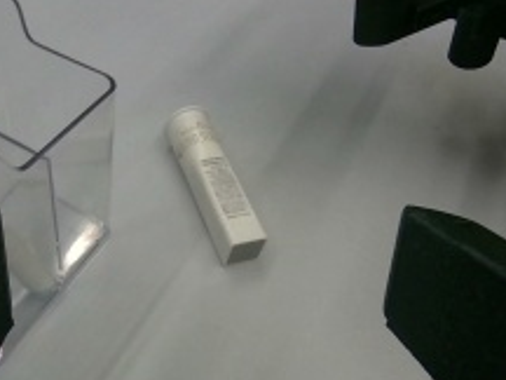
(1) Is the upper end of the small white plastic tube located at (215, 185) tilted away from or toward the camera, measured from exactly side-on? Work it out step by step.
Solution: Ends: upper (181, 108); lower (247, 260)
Axis, lower to upper (right, down, forward): [-0.37, -0.77, 0.52]
Result: Away from the camera
